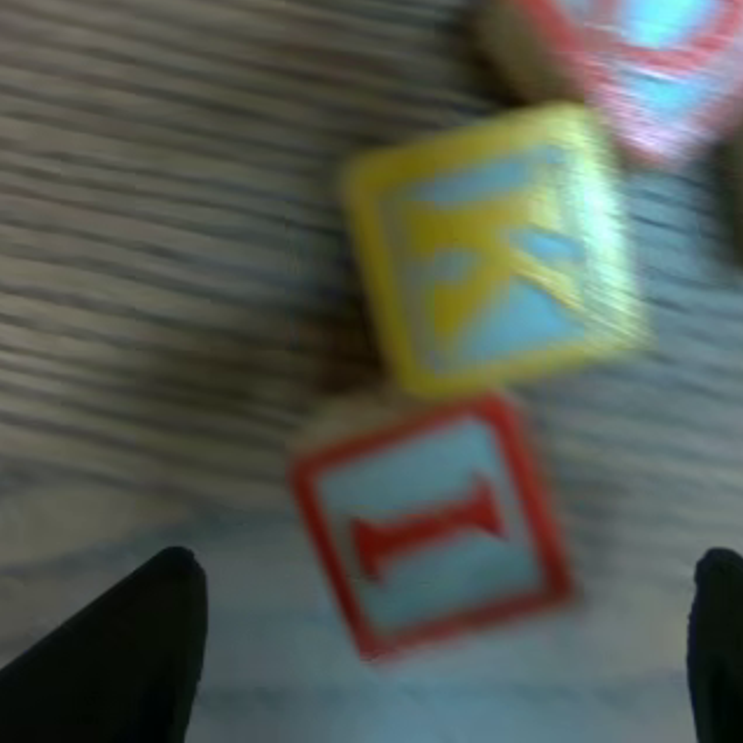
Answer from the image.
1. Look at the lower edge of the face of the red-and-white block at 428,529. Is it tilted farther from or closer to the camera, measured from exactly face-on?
farther
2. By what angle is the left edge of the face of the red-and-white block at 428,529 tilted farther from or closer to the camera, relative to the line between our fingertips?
farther by 5°
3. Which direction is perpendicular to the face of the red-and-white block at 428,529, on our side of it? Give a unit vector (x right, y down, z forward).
x=-0.17, y=0.15, z=-0.97
